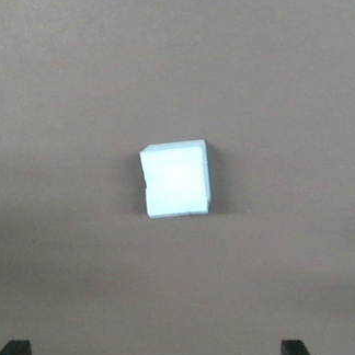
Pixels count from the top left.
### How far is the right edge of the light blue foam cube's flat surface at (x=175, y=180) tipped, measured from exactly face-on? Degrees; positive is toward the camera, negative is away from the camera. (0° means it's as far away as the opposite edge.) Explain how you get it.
Normal (right, down, forward): [-0.04, 0.19, -0.98]
Result: 2

